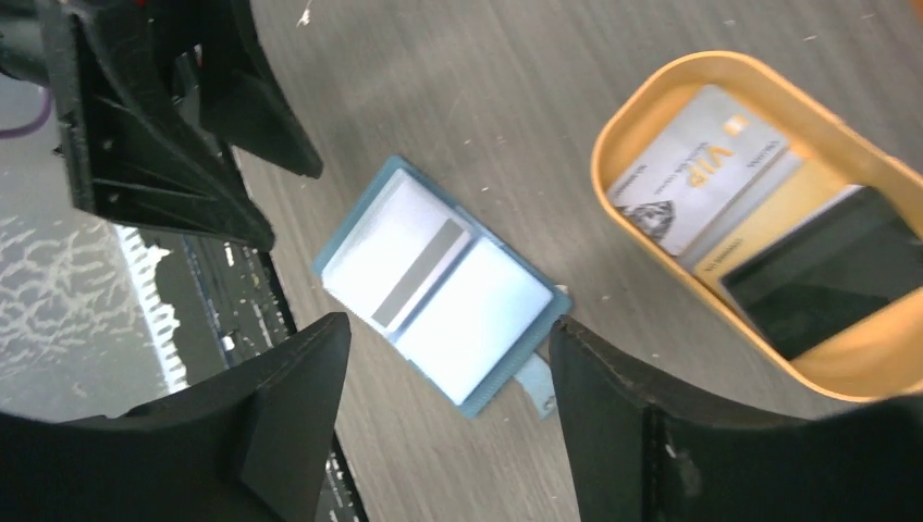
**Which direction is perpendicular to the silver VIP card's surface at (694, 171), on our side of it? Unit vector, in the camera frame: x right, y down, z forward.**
x=-0.29, y=-0.02, z=-0.96

